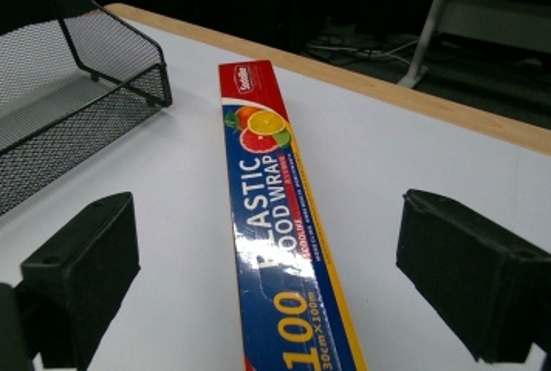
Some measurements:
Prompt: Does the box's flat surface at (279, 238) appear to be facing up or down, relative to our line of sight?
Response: Up

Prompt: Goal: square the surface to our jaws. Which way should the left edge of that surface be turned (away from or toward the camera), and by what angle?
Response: Turn it 5 degrees toward the camera

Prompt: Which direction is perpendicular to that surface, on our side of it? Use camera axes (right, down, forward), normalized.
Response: [0.00, -0.68, -0.73]

